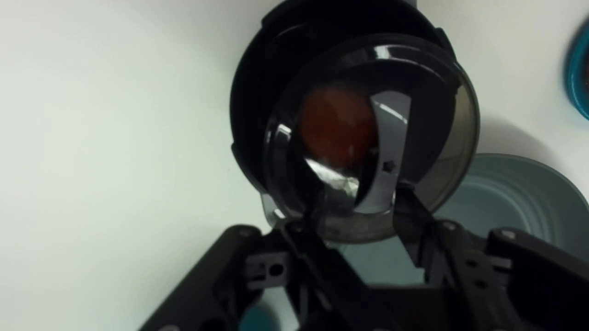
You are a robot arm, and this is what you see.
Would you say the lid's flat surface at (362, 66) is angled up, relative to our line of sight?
no
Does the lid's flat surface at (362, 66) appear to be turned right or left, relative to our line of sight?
right
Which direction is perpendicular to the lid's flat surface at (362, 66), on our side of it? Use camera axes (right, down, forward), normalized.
[0.17, 0.50, -0.85]
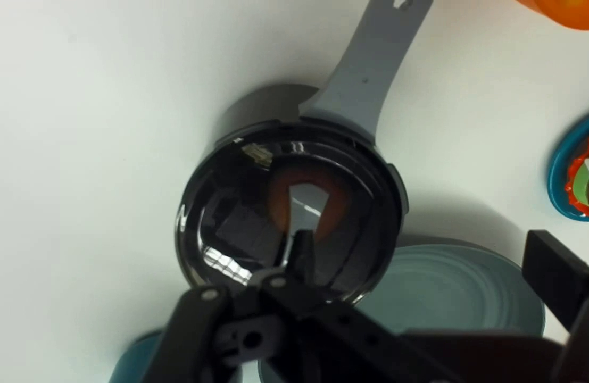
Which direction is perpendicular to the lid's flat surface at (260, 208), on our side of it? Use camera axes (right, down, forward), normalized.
[-0.01, 0.43, -0.90]
